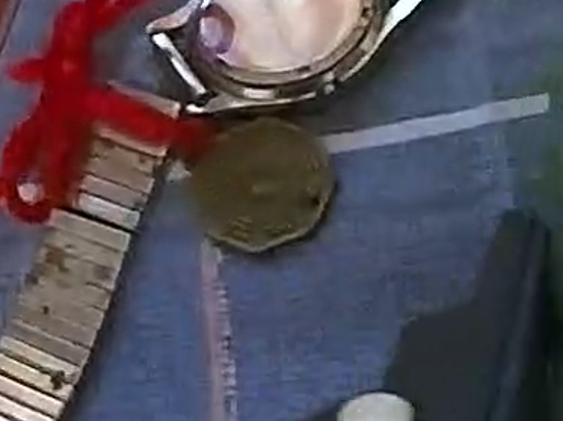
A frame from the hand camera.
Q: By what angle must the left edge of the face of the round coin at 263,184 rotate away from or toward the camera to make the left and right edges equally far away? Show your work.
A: Normal (right, down, forward): [-0.25, -0.48, -0.84]
Result: turn it 18° toward the camera
